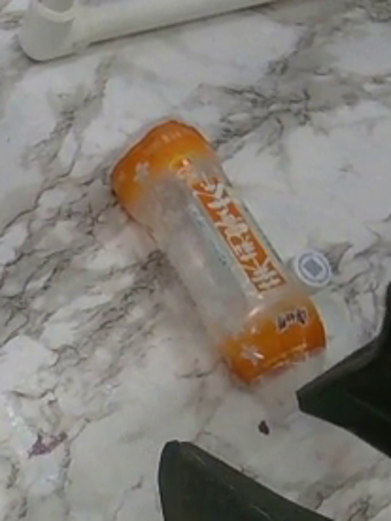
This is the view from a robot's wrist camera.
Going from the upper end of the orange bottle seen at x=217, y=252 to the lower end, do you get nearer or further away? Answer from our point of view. nearer
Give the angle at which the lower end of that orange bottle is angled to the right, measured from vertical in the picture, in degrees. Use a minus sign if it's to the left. 34
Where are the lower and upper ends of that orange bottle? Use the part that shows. x=294, y=368 and x=140, y=138
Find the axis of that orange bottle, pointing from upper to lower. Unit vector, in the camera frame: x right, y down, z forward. (0.52, 0.81, -0.26)
